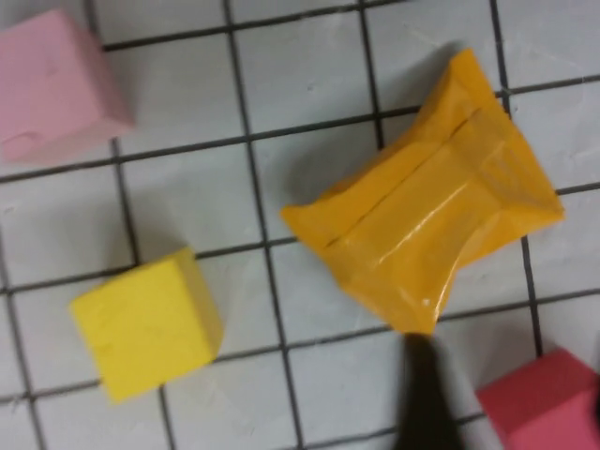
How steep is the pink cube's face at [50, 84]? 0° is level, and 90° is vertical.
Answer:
1 degree.
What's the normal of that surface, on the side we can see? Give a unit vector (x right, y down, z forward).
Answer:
[0.02, 0.05, -1.00]
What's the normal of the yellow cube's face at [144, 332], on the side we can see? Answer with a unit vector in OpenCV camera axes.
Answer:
[0.03, 0.05, -1.00]
